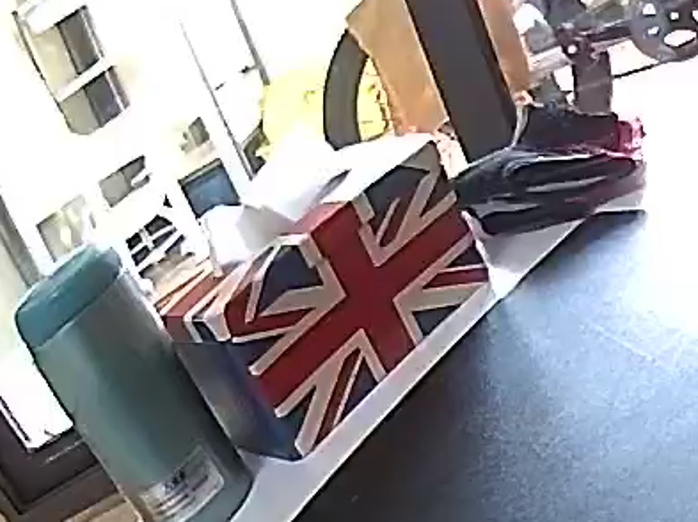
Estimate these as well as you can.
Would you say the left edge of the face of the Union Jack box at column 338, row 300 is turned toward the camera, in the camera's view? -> Yes.
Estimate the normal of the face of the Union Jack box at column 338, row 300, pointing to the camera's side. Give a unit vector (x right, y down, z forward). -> [0.53, 0.01, -0.85]
